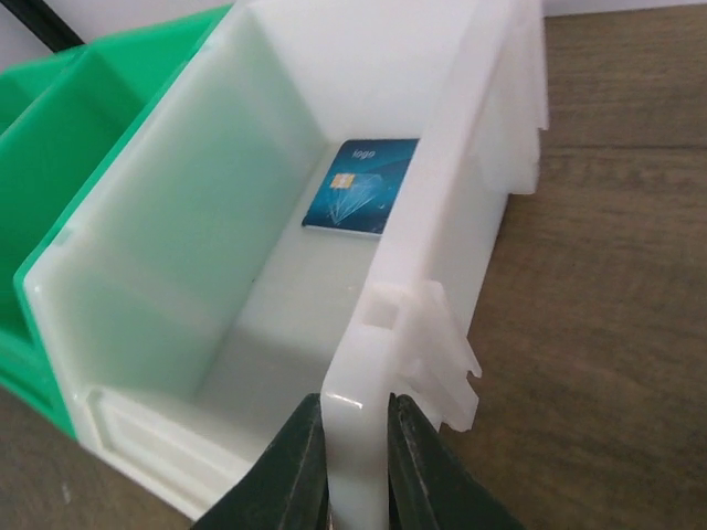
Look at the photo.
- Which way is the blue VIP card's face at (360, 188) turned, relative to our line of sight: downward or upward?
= Upward
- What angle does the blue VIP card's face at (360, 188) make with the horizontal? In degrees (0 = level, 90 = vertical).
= 4°
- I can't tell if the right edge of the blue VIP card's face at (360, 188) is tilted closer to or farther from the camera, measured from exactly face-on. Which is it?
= Closer to the camera
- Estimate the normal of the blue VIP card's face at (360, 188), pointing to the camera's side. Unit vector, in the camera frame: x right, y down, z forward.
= x=-0.39, y=-0.45, z=-0.80
